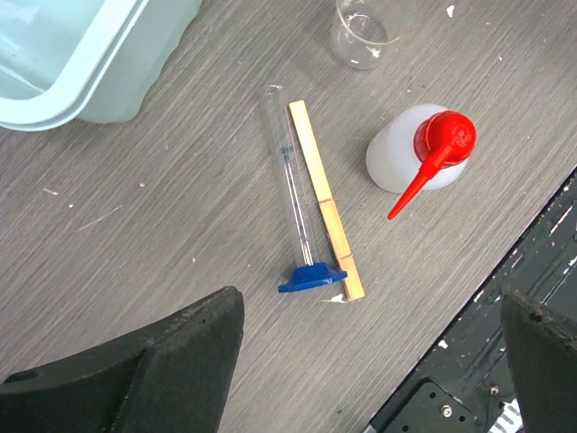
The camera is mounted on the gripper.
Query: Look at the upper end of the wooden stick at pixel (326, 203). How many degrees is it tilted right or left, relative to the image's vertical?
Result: Left by 18 deg.
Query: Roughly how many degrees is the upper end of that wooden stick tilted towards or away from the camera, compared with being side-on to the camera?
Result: Away from the camera by 5 deg.
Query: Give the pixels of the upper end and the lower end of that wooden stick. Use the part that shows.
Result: (294, 102) and (357, 298)
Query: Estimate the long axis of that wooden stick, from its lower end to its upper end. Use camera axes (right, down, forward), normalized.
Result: x=-0.30, y=-0.95, z=0.08
